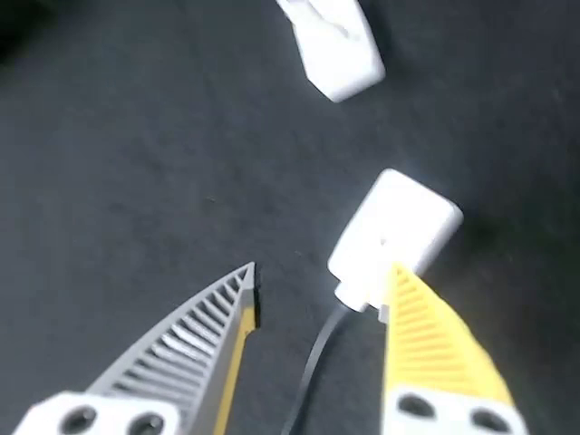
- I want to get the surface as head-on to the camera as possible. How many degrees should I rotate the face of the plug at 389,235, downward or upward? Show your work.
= Normal (right, down, forward): x=-0.50, y=-0.12, z=-0.86
Result: Turn it 5° down.
